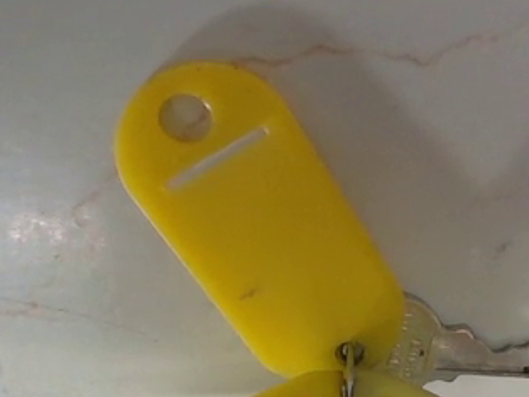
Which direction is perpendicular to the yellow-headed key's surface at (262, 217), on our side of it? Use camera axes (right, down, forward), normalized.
x=-0.01, y=0.39, z=-0.92
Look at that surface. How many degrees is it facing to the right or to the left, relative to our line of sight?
1° left.
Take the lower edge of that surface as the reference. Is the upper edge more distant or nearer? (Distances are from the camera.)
Nearer.
